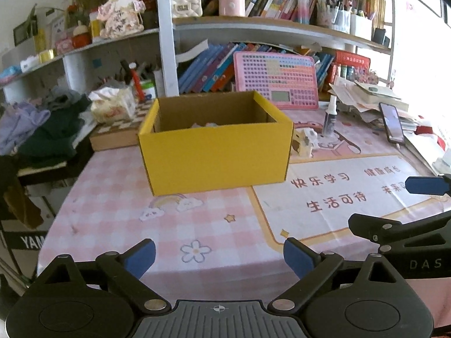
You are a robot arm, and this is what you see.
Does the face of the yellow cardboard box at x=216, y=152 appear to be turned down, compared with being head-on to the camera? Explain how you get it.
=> Normal (right, down, forward): x=0.16, y=0.55, z=-0.82
Result: yes
